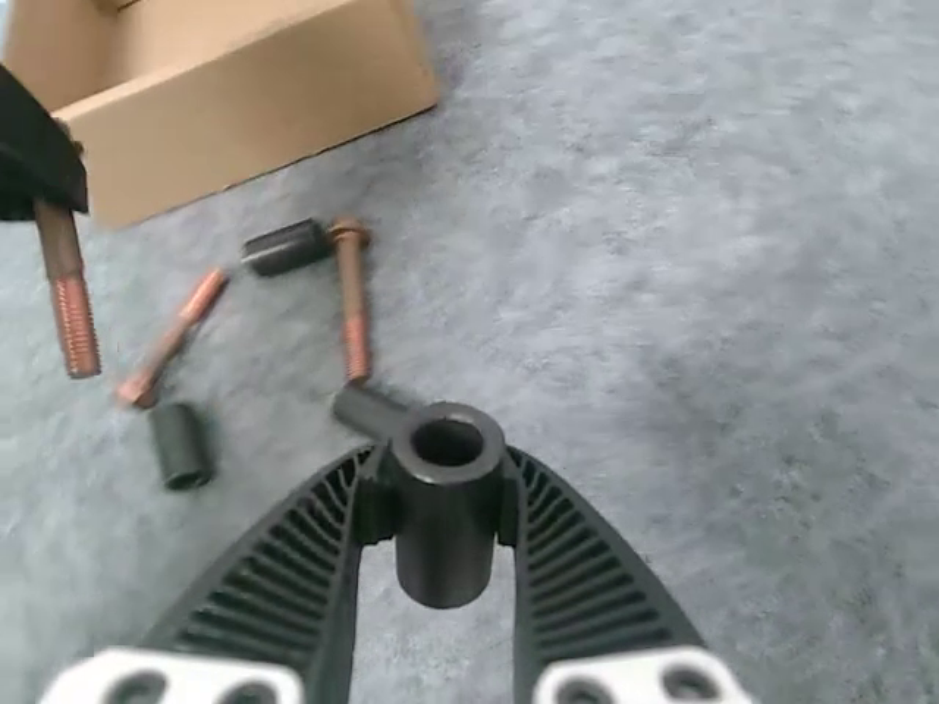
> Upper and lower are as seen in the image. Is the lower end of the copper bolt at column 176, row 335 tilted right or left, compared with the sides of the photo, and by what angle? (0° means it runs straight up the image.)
Left by 35°
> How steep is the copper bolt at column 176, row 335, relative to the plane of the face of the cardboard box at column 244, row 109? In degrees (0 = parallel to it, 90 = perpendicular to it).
51°
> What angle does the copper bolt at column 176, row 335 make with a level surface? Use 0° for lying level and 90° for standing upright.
5°
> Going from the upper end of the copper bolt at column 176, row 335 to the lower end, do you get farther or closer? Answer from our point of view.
Closer
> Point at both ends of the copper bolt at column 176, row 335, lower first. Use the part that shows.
column 127, row 404 and column 222, row 270
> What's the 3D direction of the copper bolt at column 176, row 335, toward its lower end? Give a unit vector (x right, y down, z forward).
x=-0.42, y=0.83, z=-0.35
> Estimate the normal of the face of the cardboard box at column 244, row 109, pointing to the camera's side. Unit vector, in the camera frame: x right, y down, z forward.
x=0.23, y=0.86, z=-0.45
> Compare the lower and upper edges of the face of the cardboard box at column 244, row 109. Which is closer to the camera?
The upper edge
